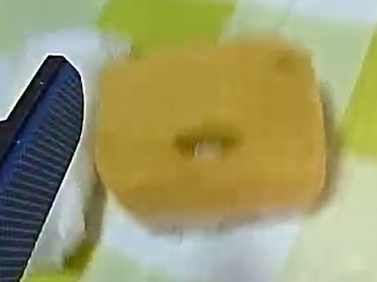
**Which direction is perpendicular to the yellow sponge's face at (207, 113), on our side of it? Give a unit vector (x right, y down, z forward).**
x=-0.17, y=-0.53, z=-0.83

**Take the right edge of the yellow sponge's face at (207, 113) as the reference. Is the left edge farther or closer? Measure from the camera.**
Farther.

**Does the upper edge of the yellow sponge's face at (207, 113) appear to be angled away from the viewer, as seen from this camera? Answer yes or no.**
Yes.

